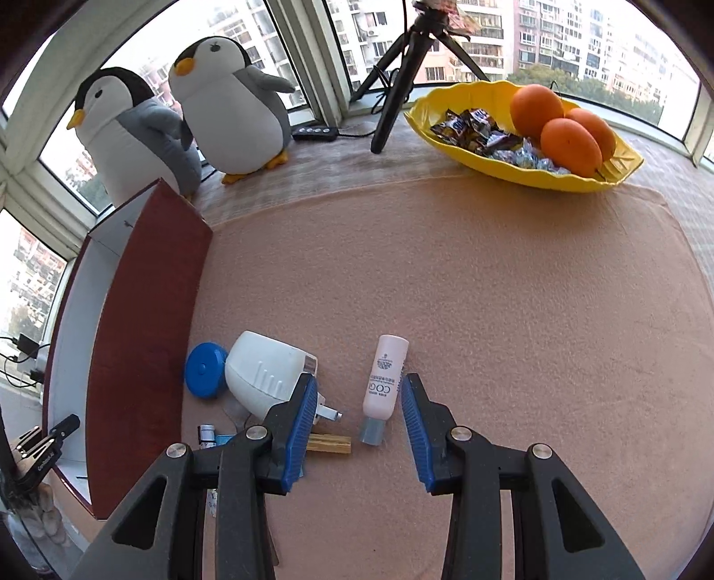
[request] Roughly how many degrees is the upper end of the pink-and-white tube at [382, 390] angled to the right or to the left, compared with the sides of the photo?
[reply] Right by 11 deg
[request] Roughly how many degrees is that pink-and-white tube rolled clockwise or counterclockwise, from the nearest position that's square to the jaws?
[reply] CW by 13 deg
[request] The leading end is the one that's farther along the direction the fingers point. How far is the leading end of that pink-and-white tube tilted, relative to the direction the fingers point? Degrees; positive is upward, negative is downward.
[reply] 60
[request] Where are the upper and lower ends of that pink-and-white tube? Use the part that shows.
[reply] [392, 334] and [370, 445]
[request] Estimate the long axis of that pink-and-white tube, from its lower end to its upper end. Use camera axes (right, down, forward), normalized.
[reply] [0.20, -0.92, 0.32]
